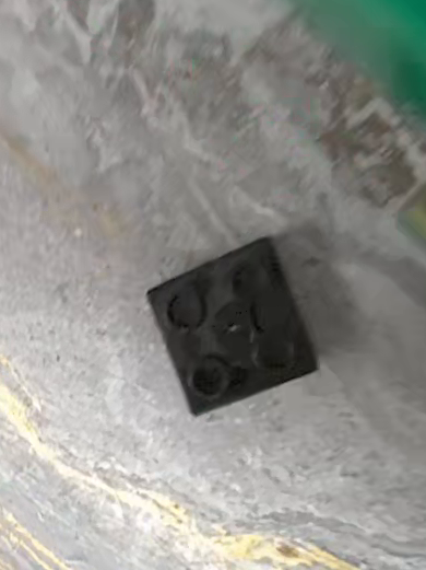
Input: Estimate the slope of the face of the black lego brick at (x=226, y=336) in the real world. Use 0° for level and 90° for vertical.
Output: 5 deg
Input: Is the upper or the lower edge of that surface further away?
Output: the lower edge
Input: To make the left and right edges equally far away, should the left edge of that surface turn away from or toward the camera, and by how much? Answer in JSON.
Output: {"turn": "toward", "degrees": 6}
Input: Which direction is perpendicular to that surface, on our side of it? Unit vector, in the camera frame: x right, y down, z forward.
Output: [-0.12, 0.10, -0.99]
